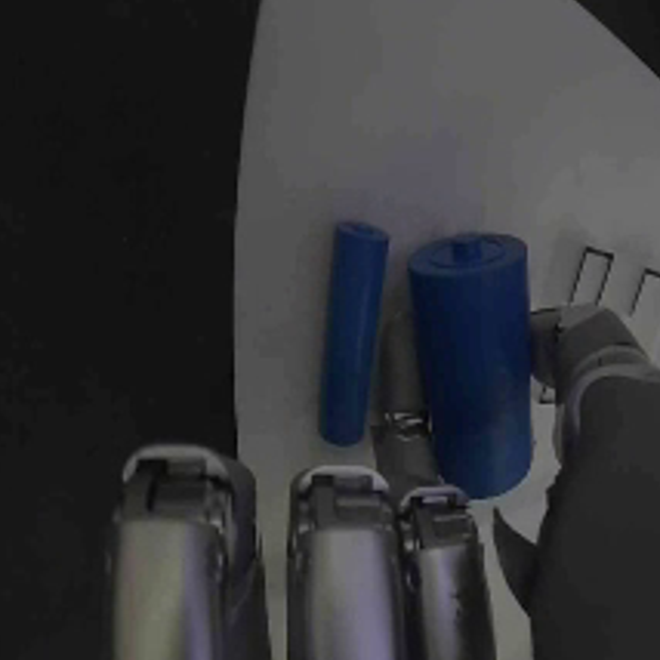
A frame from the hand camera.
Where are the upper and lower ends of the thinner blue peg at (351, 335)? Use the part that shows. (364, 223) and (342, 446)
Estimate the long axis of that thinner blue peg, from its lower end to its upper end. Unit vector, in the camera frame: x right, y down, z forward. x=0.09, y=-0.93, z=-0.35
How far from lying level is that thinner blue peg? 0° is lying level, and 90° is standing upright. 1 degree
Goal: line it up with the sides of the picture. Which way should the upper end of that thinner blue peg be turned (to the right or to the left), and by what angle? turn it left by 6 degrees
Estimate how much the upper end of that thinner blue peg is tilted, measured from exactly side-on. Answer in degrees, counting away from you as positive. -22
